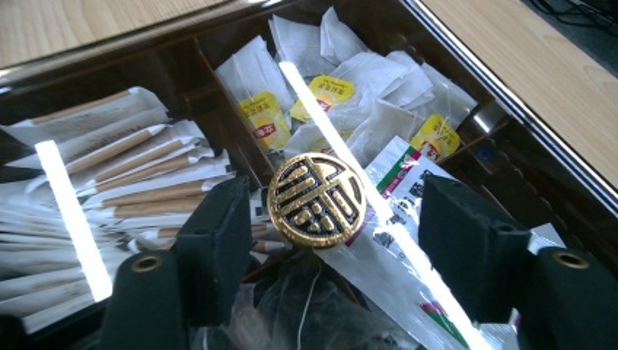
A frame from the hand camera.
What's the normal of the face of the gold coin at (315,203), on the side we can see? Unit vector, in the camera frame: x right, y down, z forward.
x=0.03, y=-0.39, z=-0.92

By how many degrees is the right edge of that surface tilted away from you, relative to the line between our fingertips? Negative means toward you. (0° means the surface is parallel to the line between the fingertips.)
1

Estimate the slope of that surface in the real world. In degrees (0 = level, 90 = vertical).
8 degrees

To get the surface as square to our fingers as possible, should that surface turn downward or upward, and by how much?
Turn it down by 41 degrees

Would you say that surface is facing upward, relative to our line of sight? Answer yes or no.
Yes

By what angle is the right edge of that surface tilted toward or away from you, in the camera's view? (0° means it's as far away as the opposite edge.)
Away by 3 degrees

